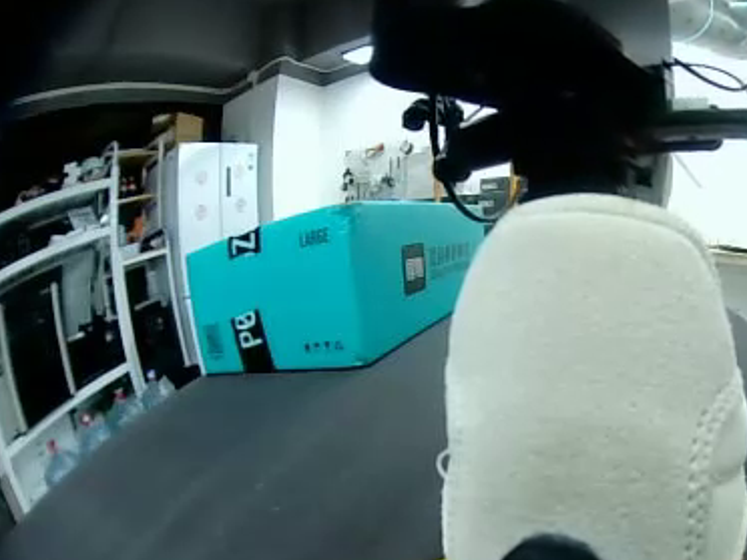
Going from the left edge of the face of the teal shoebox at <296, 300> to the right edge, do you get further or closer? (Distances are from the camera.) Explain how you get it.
Normal (right, down, forward): [-0.50, 0.16, -0.85]
Result: Closer
